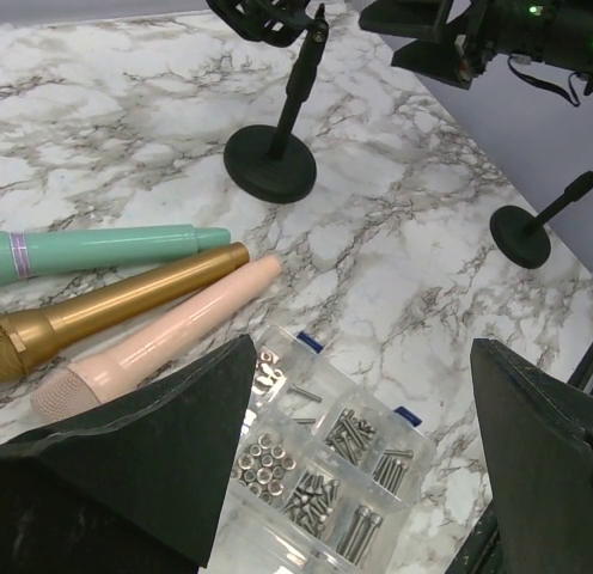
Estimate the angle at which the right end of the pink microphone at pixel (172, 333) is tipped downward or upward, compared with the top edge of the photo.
33° up

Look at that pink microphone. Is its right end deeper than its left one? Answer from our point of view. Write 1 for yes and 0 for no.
1

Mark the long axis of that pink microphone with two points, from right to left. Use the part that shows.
(279, 263) and (41, 418)

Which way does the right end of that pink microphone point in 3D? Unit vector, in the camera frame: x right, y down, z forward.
(0.61, -0.46, 0.64)

